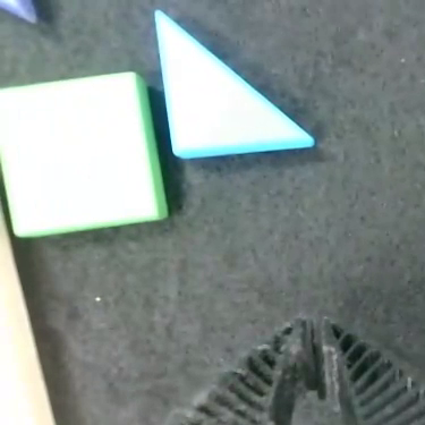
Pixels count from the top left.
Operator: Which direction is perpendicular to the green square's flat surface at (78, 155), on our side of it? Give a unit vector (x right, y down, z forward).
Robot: x=-0.22, y=-0.02, z=-0.98
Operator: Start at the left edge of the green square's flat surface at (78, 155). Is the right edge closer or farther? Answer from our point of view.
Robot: Closer.
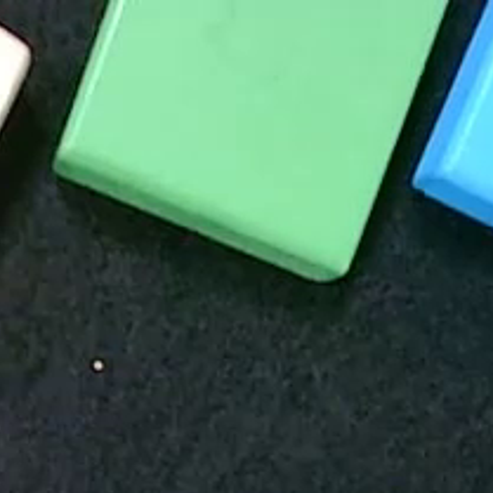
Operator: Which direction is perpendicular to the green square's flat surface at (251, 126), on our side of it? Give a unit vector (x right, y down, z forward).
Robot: x=0.28, y=-0.13, z=-0.95
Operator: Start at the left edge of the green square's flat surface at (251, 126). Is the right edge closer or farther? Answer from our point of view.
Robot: Farther.
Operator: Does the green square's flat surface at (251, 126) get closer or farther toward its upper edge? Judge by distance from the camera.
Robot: Farther.
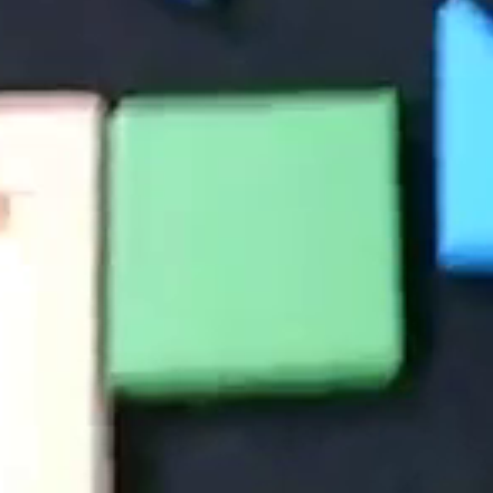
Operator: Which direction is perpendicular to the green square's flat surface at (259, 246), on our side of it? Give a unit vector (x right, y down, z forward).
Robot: x=-0.12, y=-0.31, z=-0.94
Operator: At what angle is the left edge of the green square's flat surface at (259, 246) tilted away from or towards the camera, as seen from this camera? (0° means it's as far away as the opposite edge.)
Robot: Away from the camera by 7°.
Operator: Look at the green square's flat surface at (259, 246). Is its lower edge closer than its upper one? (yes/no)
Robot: Yes.
